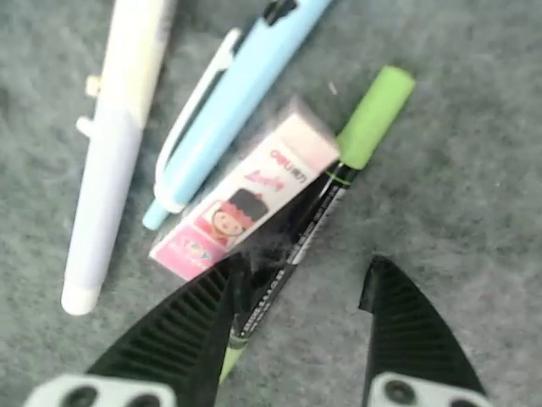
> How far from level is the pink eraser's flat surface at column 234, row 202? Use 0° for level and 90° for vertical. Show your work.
Normal (right, down, forward): (-0.05, 0.55, -0.83)
Up: (-0.02, 0.47, -0.88)
Result: 5°
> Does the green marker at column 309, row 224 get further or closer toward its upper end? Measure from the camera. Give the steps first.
Ends: upper column 401, row 69; lower column 217, row 378
Axis, lower to upper (right, down, forward): (0.43, -0.81, -0.41)
Result: closer
